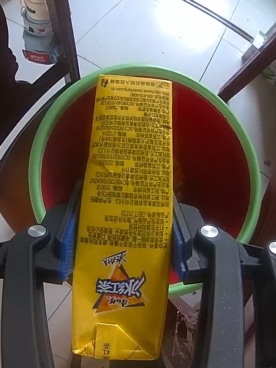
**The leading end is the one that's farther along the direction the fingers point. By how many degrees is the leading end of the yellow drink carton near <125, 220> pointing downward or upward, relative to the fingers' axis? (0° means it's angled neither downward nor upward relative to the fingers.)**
52° up

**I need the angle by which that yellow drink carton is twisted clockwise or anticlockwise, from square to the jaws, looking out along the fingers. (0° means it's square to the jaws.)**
6° clockwise

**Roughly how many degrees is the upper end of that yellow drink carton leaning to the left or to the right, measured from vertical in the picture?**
5° right

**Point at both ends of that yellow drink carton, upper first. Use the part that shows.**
<135, 76> and <112, 359>

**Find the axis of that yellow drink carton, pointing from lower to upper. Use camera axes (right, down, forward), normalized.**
x=0.06, y=-0.99, z=0.16

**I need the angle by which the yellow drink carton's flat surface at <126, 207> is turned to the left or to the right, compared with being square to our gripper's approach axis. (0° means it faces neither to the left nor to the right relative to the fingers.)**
1° left

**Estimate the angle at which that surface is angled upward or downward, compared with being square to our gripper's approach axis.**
37° up

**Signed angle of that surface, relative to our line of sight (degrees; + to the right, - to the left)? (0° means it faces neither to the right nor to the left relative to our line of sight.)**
1

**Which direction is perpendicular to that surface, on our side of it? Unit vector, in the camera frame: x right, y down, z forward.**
x=0.07, y=-0.15, z=-0.99

